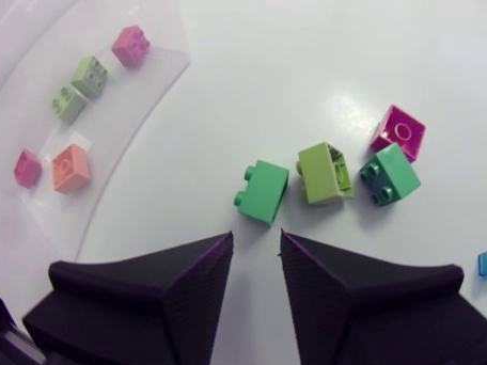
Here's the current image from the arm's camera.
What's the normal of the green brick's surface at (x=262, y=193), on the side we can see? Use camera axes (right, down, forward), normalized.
(-0.12, -0.26, -0.96)
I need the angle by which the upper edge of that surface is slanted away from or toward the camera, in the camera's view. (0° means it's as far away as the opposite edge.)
away by 12 deg
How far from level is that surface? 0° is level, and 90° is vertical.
1 deg
